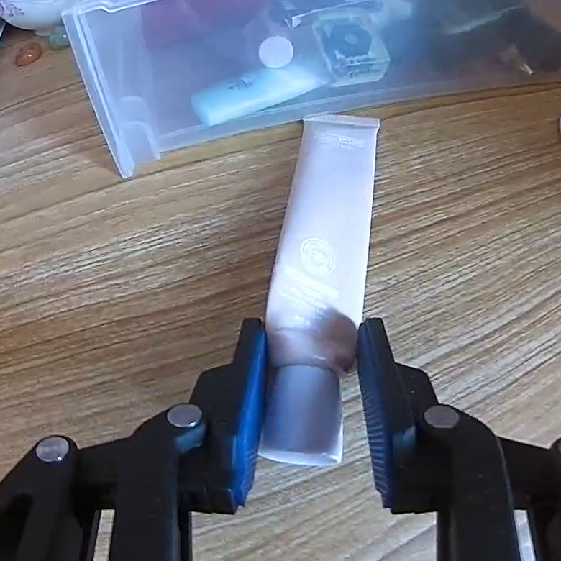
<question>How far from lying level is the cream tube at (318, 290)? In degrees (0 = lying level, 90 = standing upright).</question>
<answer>2°.</answer>
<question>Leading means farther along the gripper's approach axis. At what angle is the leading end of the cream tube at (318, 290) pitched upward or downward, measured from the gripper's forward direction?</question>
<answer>Upward by 36°.</answer>
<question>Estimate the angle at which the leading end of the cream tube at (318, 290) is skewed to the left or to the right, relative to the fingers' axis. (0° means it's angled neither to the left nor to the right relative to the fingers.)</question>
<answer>To the right by 9°.</answer>
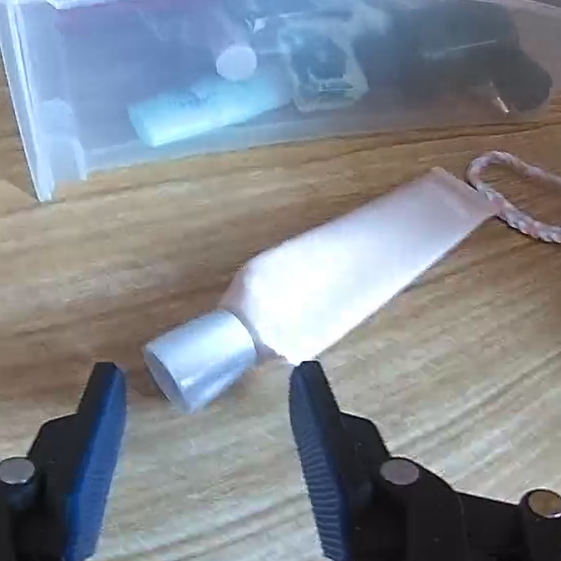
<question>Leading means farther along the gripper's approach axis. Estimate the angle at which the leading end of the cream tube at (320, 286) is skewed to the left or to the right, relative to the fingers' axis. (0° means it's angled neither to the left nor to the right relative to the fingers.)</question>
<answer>To the right by 57°.</answer>
